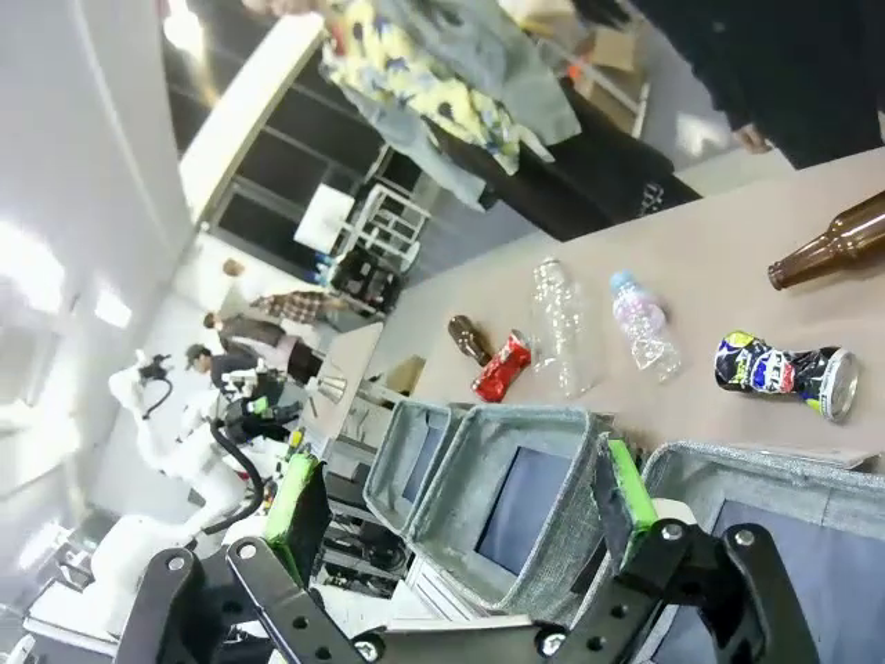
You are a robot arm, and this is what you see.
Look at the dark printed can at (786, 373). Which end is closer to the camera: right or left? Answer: Right
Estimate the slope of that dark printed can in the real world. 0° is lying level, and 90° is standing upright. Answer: 1°
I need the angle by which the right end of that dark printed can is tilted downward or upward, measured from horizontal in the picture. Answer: Down by 13°
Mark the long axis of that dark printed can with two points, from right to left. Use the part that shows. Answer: (856, 389) and (715, 358)
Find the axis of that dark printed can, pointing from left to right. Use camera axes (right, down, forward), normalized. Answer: (0.31, 0.11, -0.95)
